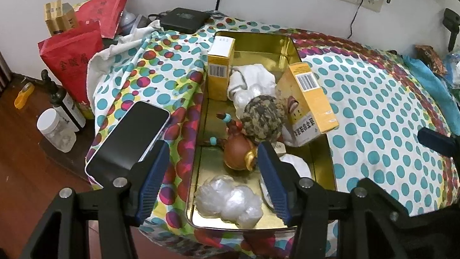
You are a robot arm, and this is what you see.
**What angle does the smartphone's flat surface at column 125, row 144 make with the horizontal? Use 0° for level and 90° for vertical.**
2°

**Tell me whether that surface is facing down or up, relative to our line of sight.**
up

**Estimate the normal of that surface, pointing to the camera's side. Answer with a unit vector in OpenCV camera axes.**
[0.04, -0.53, -0.85]

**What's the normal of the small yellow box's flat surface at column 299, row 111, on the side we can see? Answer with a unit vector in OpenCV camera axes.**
[-0.94, 0.24, -0.26]

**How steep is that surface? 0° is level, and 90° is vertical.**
89°

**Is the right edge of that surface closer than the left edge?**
yes

